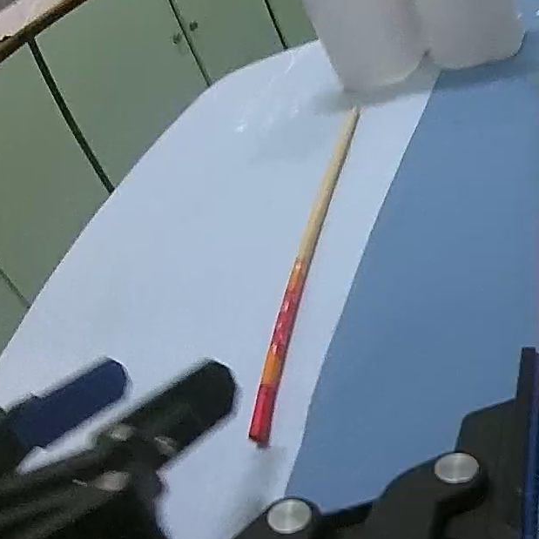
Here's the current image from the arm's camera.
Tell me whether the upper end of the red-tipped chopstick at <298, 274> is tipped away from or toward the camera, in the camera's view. Away
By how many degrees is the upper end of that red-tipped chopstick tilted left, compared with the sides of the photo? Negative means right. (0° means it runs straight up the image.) -17
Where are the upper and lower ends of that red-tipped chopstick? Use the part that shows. <357, 108> and <256, 444>
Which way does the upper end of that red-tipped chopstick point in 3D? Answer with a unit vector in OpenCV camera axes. (0.27, -0.69, 0.68)
